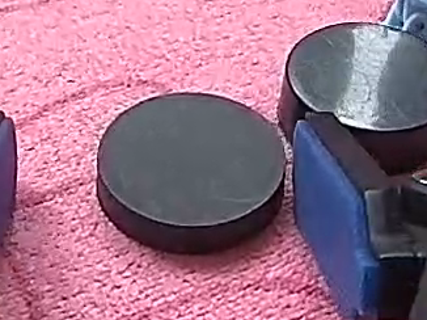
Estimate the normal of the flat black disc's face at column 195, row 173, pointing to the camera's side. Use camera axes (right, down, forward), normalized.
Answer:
(0.05, -0.69, -0.72)
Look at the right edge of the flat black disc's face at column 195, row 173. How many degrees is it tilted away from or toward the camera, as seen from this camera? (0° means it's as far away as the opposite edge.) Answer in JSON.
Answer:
{"direction": "away", "degrees": 3}
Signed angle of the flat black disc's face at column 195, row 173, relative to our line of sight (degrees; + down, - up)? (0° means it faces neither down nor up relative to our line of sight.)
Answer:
-43
